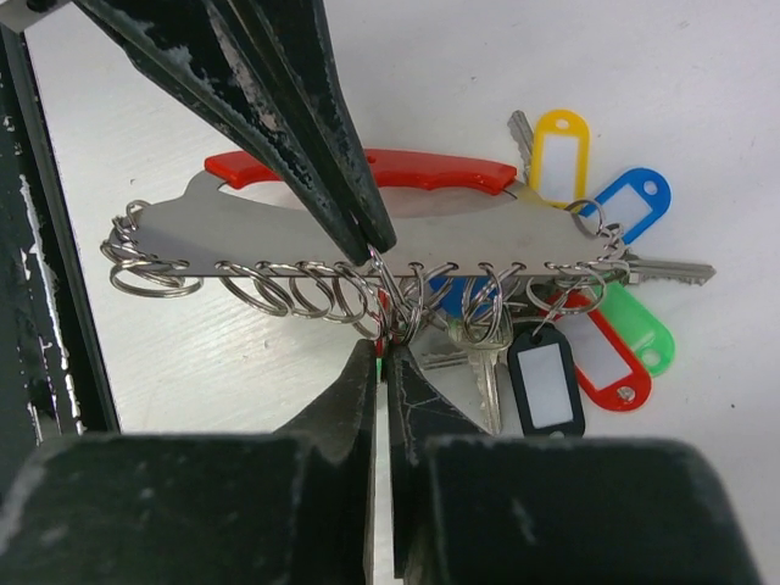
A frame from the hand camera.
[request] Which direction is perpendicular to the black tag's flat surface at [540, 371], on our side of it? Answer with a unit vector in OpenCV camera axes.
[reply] (-0.04, 0.04, -1.00)
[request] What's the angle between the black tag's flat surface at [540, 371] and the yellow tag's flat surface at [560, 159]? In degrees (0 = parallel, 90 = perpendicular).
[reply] 14°
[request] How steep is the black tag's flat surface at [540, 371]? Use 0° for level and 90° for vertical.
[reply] 14°
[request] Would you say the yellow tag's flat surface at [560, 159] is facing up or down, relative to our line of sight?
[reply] up
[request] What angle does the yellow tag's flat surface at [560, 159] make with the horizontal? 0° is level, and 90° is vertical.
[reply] 0°
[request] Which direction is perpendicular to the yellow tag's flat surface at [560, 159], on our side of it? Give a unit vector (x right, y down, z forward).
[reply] (-0.11, -0.20, -0.97)
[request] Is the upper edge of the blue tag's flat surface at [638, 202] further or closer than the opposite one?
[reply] further
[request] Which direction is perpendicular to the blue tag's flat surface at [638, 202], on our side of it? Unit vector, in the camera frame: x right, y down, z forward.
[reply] (-0.11, -0.19, -0.98)
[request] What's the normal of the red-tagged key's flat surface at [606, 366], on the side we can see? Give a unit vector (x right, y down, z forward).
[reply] (-0.14, -0.19, -0.97)
